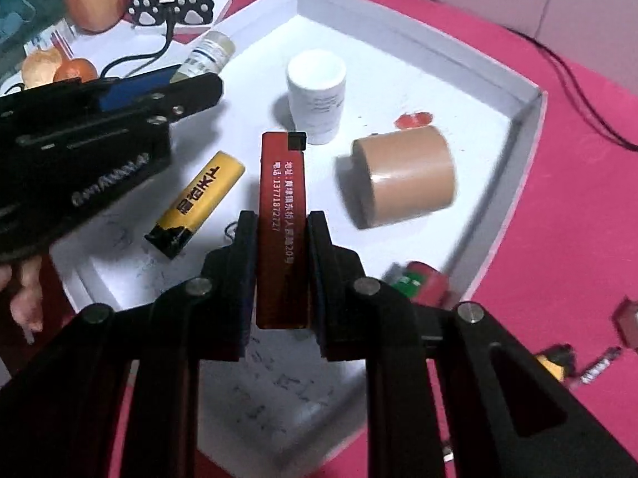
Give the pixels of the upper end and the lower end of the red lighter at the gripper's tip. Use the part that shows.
[279, 131] and [284, 329]

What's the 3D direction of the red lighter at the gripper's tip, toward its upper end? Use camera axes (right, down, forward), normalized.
x=-0.07, y=-0.94, z=0.33

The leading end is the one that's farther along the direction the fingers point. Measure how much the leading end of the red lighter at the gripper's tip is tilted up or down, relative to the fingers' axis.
up by 37 degrees

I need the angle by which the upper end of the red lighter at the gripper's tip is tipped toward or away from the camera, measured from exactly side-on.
away from the camera by 23 degrees

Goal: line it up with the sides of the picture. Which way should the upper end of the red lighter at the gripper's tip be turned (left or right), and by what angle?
turn it right by 1 degree

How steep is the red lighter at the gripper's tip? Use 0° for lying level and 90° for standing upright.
0 degrees

